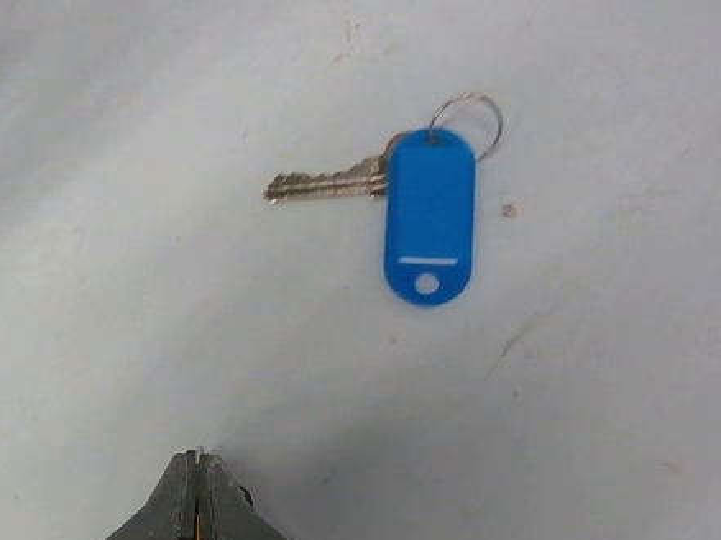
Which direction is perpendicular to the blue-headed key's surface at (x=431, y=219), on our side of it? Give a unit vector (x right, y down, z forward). (0.09, -0.28, -0.96)
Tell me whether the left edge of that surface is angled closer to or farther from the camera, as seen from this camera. closer
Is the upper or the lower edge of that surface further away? upper
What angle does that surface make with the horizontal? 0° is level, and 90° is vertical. 6 degrees
